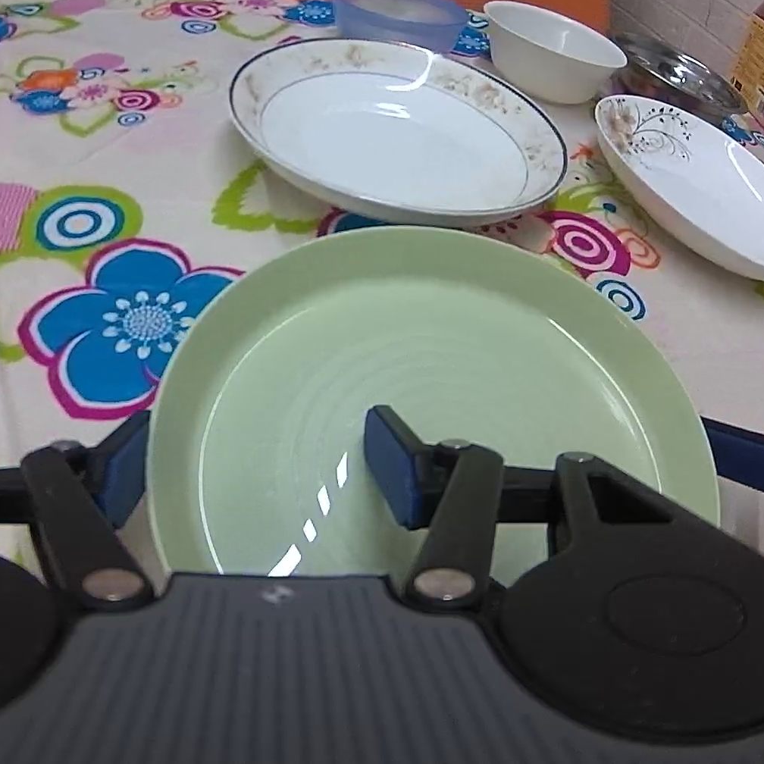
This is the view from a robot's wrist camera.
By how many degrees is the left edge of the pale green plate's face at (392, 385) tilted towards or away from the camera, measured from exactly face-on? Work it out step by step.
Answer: Normal (right, down, forward): x=0.23, y=-0.44, z=-0.87
Result: 16° towards.
